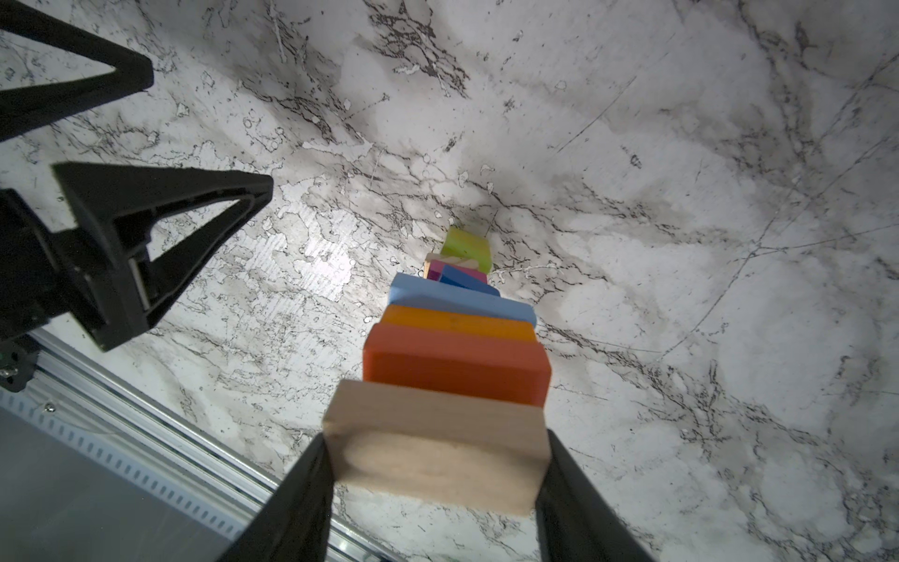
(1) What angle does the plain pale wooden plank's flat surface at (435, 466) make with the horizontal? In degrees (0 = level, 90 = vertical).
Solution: 2°
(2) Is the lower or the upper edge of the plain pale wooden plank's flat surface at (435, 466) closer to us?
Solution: upper
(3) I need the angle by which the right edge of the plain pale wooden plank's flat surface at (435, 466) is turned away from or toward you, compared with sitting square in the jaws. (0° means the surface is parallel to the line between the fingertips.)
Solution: toward by 6°
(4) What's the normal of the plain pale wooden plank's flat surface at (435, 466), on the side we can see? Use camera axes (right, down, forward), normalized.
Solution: x=-0.05, y=0.43, z=-0.90
